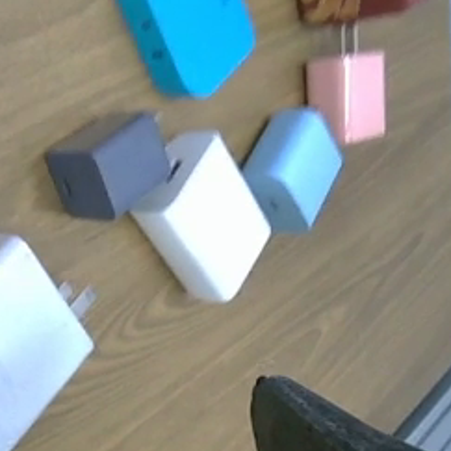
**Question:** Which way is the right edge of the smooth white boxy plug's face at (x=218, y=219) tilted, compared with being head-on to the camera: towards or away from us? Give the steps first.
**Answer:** Normal (right, down, forward): [0.79, 0.05, -0.61]
Result: Away from us.

